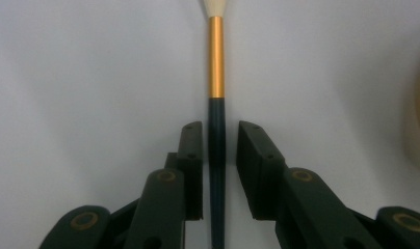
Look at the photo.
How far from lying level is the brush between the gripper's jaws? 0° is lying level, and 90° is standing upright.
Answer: 1°.
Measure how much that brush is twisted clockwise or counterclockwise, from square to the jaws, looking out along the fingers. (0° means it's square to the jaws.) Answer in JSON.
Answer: {"direction": "counterclockwise", "degrees": 1}
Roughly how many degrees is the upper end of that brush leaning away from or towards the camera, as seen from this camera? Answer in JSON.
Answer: {"direction": "towards", "degrees": 7}
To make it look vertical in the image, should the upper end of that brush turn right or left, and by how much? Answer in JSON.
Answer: {"turn": "right", "degrees": 1}
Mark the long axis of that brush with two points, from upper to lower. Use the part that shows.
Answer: (214,0) and (217,248)
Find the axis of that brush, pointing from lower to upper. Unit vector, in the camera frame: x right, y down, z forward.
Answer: x=-0.01, y=-1.00, z=-0.09
